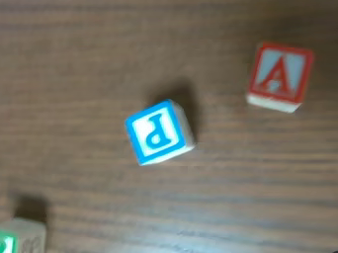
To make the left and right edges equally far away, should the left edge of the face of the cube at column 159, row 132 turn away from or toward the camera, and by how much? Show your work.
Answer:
Normal (right, down, forward): [-0.26, -0.08, -0.96]
Result: turn it toward the camera by 17°
